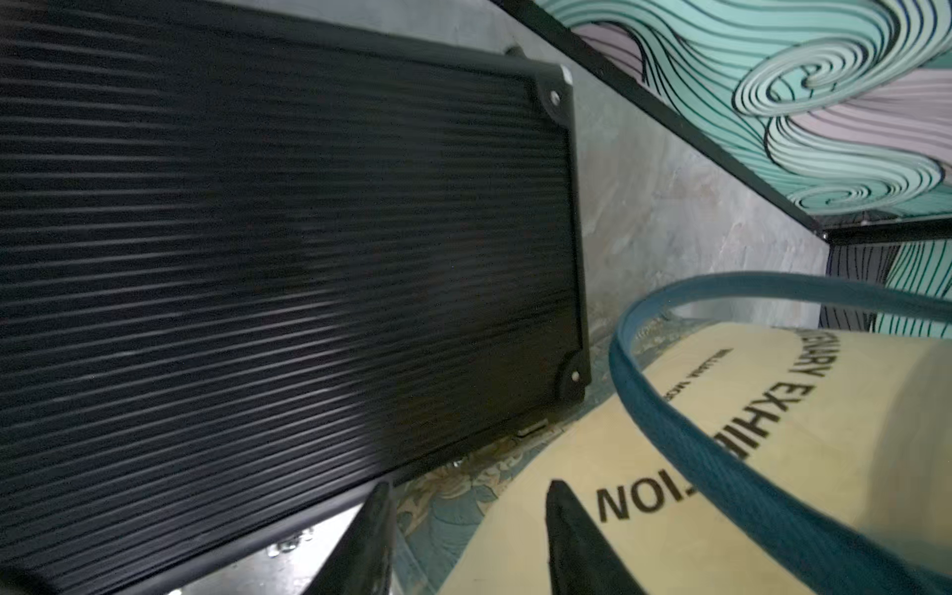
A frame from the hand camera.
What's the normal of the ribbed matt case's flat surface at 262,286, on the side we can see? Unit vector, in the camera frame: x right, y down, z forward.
(0.50, 0.05, -0.86)

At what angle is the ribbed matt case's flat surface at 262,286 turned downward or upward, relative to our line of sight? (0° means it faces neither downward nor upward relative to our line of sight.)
Downward by 2°

